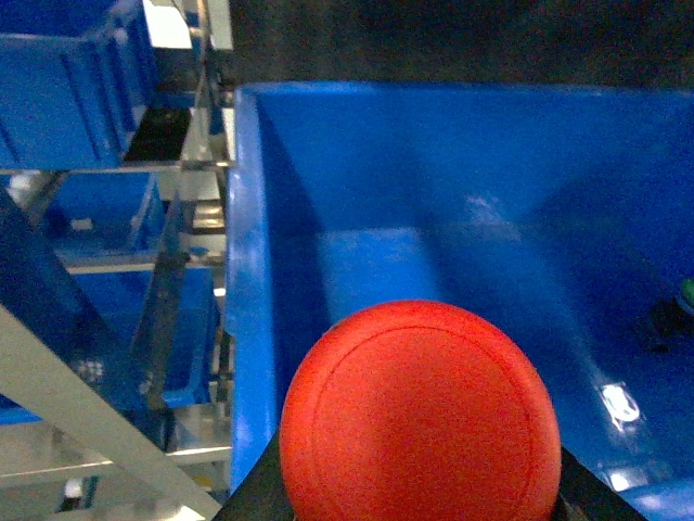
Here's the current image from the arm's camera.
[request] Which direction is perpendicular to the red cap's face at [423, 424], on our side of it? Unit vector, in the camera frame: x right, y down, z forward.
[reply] [0.02, -0.23, -0.97]
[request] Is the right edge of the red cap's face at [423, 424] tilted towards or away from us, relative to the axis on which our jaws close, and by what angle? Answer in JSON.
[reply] {"direction": "away", "degrees": 3}
